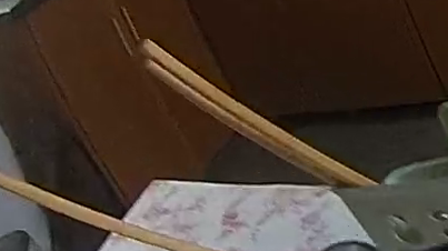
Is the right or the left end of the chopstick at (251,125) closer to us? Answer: left
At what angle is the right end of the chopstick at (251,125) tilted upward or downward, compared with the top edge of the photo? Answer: down by 32 degrees
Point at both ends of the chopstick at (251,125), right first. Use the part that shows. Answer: (370,192) and (138,48)
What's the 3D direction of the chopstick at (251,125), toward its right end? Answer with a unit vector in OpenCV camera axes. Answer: x=0.83, y=0.46, z=0.31
